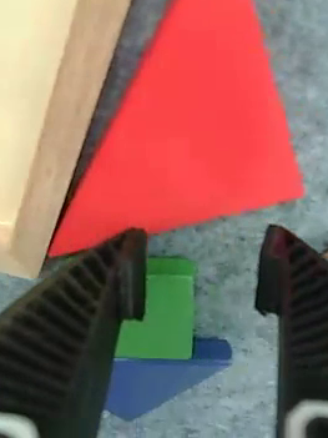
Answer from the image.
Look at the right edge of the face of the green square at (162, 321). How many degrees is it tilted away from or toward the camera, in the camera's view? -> 5° toward the camera
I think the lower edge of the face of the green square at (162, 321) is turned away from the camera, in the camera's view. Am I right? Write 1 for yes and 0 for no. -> 1
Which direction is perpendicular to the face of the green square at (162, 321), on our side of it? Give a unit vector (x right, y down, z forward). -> [-0.06, 0.68, -0.73]
